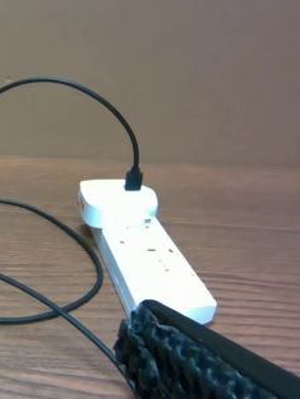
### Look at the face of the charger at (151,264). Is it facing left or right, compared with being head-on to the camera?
right

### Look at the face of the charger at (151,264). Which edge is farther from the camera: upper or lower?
the upper edge

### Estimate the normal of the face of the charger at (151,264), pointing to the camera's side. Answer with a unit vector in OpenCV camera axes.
x=0.16, y=-0.86, z=-0.49

